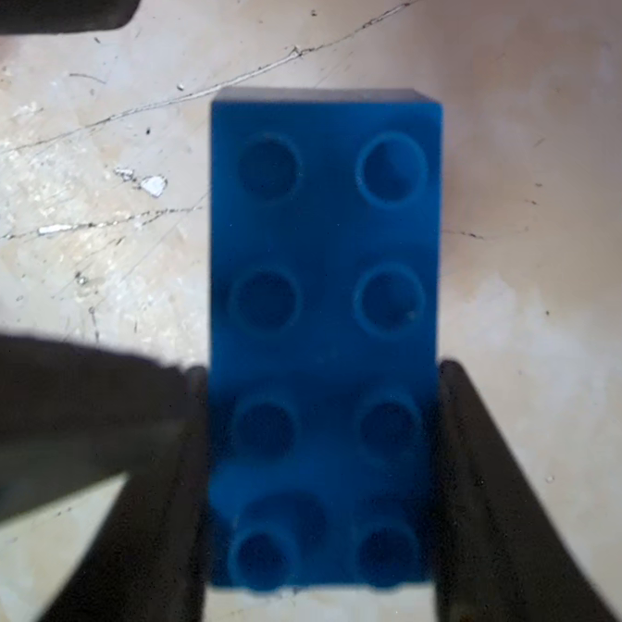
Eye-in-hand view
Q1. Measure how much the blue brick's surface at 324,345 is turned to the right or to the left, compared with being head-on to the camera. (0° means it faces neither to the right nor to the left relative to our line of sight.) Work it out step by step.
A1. Normal (right, down, forward): [0.05, 0.38, -0.92]
Result: 4 degrees to the right

